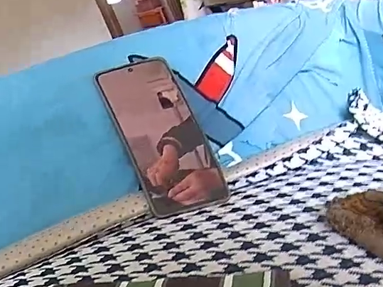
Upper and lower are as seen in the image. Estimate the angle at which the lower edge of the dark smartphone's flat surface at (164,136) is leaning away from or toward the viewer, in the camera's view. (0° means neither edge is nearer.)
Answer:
toward by 24°
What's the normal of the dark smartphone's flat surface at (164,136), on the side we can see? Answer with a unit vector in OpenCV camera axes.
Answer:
x=0.10, y=-0.39, z=-0.91
